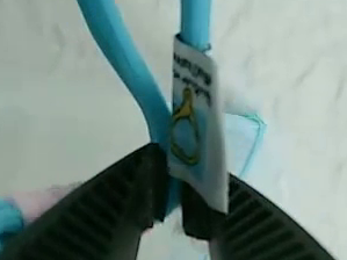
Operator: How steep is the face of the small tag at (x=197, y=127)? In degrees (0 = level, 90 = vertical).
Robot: 50°.
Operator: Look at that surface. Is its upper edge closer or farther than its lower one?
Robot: Closer.
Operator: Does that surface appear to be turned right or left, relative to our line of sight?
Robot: Left.
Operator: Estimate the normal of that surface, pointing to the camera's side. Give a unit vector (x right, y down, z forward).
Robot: [-0.85, 0.28, -0.45]
